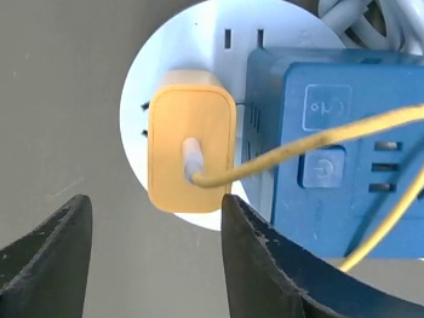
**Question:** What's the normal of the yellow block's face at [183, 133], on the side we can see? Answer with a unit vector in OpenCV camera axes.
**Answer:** [0.12, 0.16, -0.98]

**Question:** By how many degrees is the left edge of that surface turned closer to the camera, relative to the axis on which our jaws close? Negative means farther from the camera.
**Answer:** 1

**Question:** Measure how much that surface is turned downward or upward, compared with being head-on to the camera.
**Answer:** 6° down.

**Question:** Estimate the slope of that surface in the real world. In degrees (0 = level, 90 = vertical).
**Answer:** 9°.

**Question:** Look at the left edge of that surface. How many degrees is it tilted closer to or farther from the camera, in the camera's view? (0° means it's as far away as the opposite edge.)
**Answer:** 4° closer.

